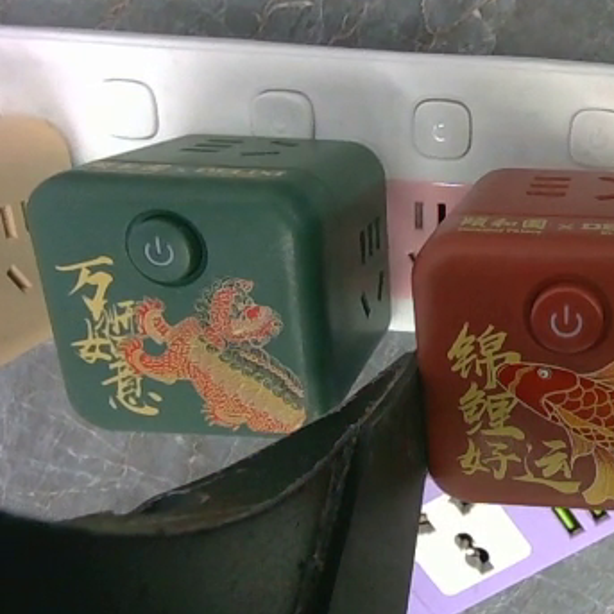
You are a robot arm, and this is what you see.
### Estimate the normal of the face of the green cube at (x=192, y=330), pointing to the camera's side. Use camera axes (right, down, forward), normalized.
x=-0.33, y=0.35, z=-0.88

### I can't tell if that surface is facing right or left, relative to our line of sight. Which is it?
Left

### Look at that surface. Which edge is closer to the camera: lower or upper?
Upper

